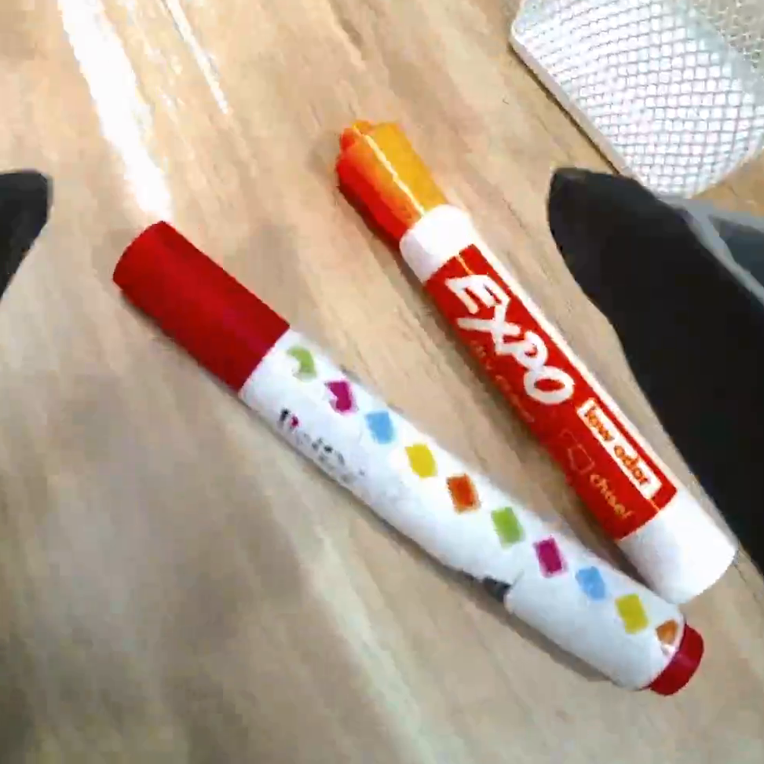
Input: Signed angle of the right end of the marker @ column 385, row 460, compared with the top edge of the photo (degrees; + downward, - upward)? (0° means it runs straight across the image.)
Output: 38
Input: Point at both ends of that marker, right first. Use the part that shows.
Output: column 691, row 676 and column 131, row 242
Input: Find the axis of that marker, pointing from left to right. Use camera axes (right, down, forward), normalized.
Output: [0.80, 0.60, 0.04]
